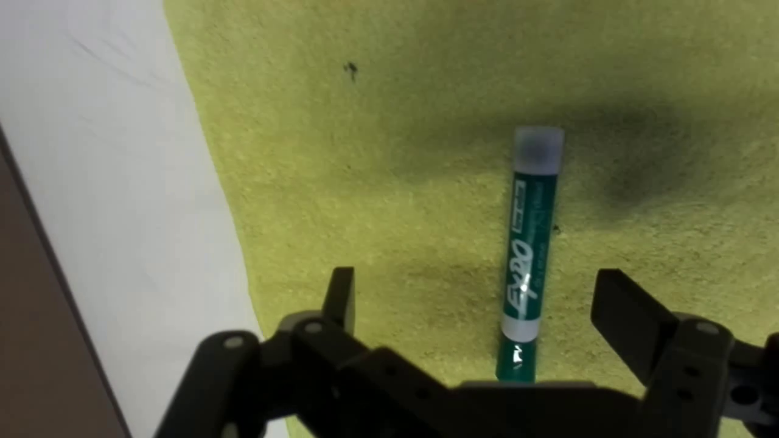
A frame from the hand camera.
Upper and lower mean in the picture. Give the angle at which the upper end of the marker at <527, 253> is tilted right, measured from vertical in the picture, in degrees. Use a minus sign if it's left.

6

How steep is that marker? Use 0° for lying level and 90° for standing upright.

1°

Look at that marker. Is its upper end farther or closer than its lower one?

Closer

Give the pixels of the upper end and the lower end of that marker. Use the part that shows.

<540, 126> and <514, 382>

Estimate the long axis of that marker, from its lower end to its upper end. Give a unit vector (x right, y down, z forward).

x=-0.01, y=-0.95, z=-0.32

